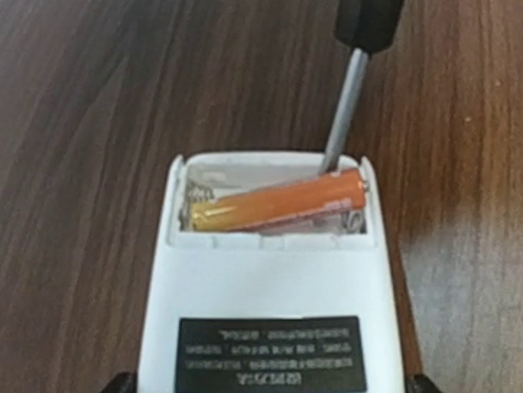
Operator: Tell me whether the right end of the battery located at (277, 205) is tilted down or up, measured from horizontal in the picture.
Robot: up
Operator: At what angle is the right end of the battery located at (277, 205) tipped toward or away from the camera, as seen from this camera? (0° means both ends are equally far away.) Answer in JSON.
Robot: {"direction": "away", "degrees": 5}
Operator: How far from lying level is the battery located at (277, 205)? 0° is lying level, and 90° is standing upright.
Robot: 22°
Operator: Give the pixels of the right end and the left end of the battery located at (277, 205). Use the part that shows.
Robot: (364, 187) and (190, 222)
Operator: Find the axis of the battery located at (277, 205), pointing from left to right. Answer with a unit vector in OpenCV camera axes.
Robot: x=0.98, y=-0.19, z=0.05
